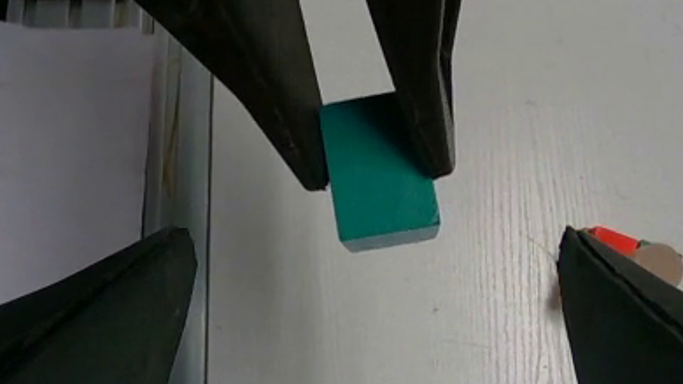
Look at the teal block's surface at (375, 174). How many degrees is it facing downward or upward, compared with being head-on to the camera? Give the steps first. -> Normal (right, down, forward): [-0.12, -0.05, -0.99]
Result: 4 degrees up.
